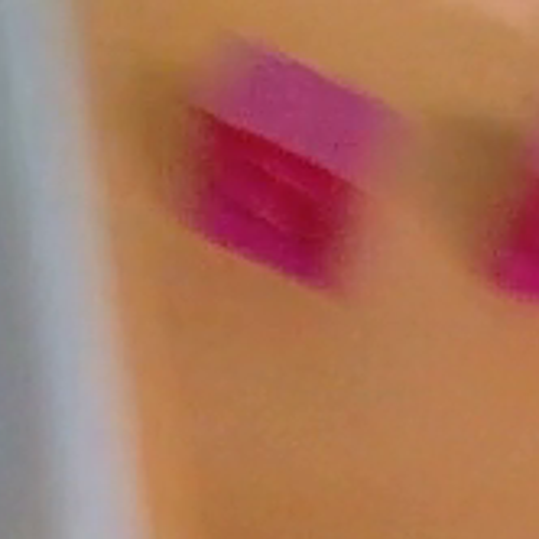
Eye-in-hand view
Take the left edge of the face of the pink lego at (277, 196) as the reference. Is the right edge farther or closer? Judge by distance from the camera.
Closer.
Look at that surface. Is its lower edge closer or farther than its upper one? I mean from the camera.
Farther.
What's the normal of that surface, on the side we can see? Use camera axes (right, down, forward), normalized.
[-0.42, 0.65, -0.63]
